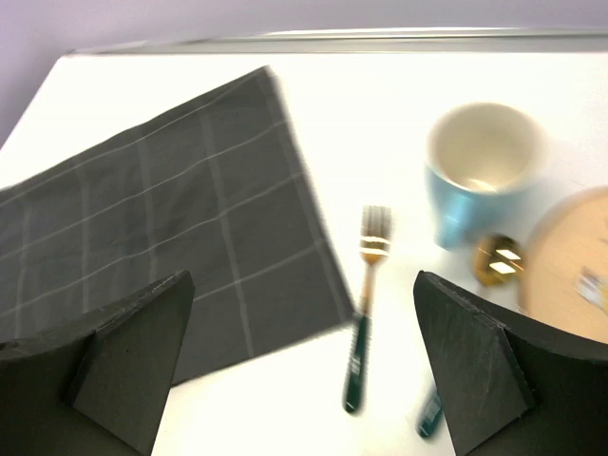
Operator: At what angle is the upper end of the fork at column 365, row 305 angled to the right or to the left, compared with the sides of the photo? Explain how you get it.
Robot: Ends: upper column 379, row 206; lower column 350, row 413
Result: Right by 8°
